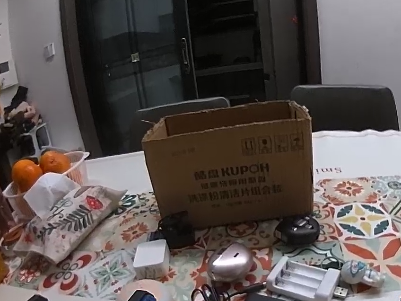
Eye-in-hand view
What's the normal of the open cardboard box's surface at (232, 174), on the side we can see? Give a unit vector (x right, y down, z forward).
[-0.12, 0.35, -0.93]
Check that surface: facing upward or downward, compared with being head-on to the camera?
down
